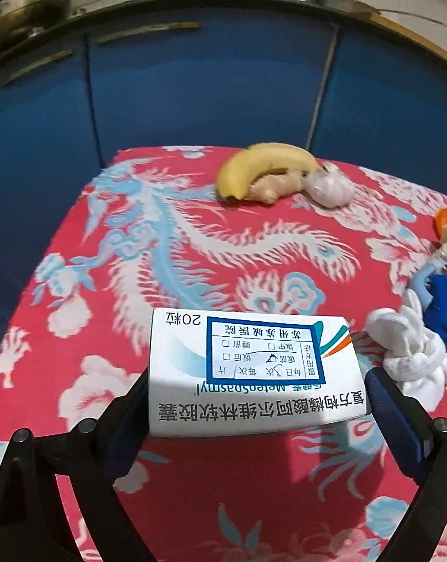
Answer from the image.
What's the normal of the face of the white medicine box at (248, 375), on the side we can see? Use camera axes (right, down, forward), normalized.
x=0.18, y=-0.59, z=-0.78
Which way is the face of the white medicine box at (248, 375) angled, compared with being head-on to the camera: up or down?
Up.
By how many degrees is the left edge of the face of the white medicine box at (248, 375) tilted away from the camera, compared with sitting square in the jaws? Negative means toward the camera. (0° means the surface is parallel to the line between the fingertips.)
-17
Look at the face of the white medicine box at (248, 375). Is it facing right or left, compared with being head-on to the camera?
Right.
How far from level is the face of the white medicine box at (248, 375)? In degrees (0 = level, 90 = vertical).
11°.
